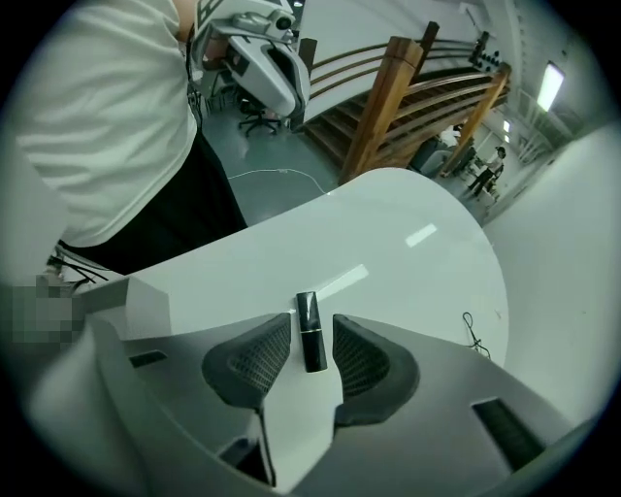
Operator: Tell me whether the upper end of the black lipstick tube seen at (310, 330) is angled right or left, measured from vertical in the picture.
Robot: left
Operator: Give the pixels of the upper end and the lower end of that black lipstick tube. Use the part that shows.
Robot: (305, 292) and (317, 371)
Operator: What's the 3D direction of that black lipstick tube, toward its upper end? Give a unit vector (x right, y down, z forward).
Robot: x=-0.14, y=-0.92, z=0.37
